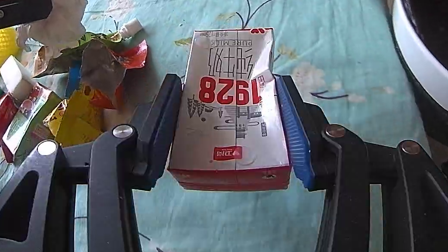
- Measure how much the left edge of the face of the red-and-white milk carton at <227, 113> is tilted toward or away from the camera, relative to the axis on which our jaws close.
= 7° away from the camera
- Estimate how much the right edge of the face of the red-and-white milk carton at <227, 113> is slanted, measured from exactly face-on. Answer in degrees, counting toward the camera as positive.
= 8
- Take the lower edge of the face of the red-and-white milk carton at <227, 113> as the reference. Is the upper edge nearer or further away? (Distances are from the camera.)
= Further away
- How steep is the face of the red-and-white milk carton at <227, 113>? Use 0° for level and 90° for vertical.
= 11°
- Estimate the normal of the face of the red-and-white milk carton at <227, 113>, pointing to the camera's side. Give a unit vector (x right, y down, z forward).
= (-0.13, -0.45, -0.88)
